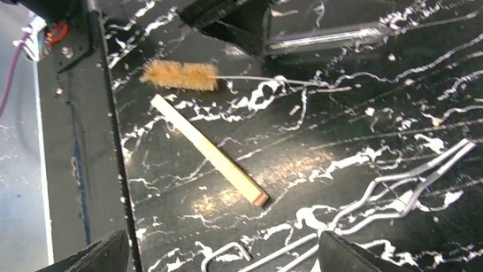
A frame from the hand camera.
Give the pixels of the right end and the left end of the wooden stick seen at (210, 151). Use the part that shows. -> (264, 203) and (153, 97)
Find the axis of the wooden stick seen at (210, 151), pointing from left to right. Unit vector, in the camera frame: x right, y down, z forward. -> (0.61, 0.51, -0.60)
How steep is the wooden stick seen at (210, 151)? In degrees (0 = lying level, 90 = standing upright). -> 5°.
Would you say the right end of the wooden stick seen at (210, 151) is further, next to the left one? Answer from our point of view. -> No.
